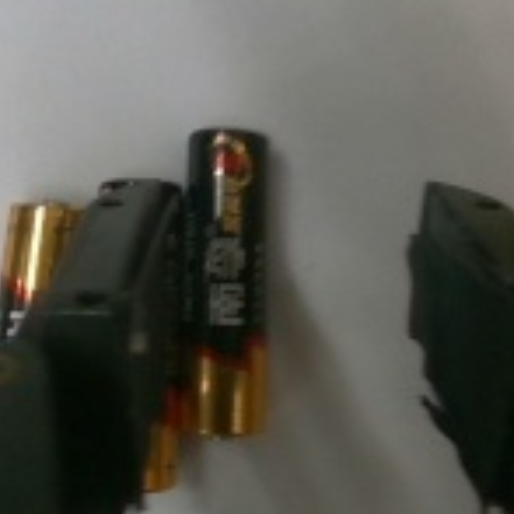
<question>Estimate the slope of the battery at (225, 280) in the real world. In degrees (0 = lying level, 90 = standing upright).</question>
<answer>1°</answer>
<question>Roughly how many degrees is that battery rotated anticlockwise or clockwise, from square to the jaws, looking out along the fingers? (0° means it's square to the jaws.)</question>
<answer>anticlockwise by 2°</answer>
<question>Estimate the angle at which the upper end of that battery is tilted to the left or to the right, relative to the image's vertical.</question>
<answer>left by 2°</answer>
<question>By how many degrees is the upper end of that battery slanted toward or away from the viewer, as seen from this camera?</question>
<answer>away by 2°</answer>
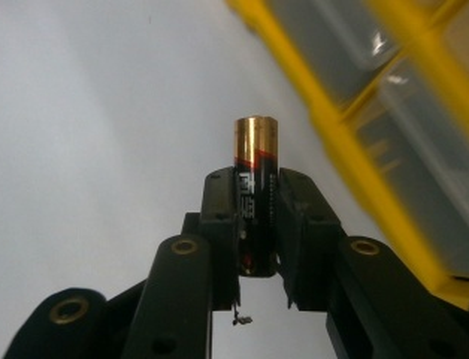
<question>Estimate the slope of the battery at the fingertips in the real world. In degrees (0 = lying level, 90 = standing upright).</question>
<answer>14°</answer>
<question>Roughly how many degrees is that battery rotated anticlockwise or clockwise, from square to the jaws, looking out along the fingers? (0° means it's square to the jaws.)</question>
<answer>anticlockwise by 1°</answer>
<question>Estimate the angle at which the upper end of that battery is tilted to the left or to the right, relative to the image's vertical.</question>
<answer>left by 1°</answer>
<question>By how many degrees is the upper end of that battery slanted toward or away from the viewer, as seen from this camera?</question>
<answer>toward by 5°</answer>
